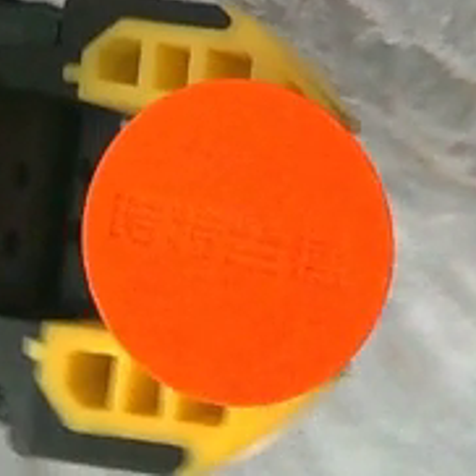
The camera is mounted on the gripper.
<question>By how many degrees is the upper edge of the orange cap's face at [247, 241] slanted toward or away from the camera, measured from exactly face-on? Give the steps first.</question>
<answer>Normal (right, down, forward): x=-0.04, y=0.02, z=-1.00
Result: toward by 1 deg</answer>
